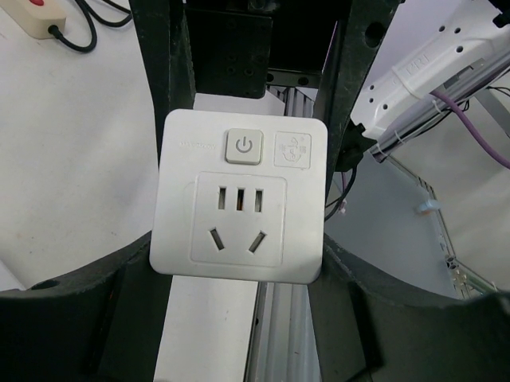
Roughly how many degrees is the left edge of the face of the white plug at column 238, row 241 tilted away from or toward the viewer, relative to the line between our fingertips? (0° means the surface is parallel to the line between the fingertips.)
1 degree toward
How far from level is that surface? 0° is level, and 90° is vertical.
43 degrees
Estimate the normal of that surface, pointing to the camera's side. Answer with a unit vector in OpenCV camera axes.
[0.01, -0.15, -0.99]
